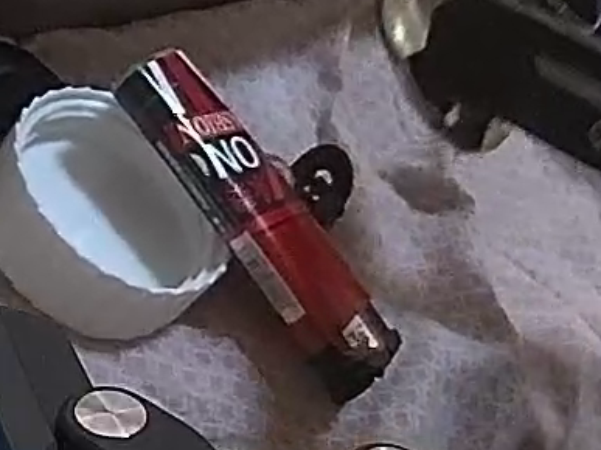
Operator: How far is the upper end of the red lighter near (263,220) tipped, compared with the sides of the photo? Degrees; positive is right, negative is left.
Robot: -36
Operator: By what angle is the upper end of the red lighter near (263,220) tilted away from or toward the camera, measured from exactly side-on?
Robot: 0 degrees
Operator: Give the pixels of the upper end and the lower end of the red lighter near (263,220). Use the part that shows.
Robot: (143,63) and (374,381)
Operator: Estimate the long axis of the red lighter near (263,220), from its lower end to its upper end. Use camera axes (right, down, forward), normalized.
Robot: (-0.62, -0.79, -0.03)
